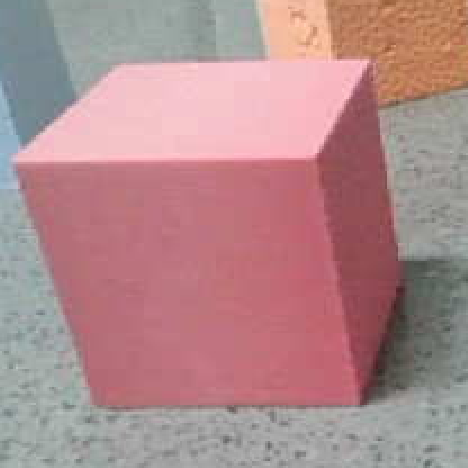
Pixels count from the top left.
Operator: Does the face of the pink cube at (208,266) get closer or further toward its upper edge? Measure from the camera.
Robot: closer
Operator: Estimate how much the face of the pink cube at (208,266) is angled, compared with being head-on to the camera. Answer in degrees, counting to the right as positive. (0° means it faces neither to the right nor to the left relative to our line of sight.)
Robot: -19
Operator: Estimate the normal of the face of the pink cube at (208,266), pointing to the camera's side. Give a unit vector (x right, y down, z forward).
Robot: x=-0.28, y=0.44, z=-0.85
